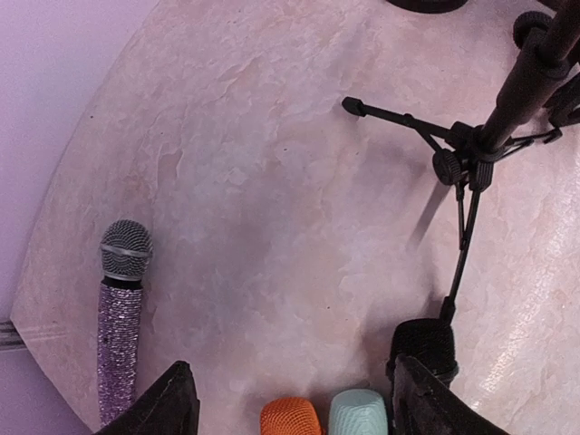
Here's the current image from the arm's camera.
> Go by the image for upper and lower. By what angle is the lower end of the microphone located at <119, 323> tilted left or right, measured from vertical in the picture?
4 degrees left.
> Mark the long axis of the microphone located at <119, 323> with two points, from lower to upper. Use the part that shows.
<118, 426> and <131, 220>
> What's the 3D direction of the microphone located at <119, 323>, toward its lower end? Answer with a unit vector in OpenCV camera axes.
[-0.17, 0.98, -0.05]
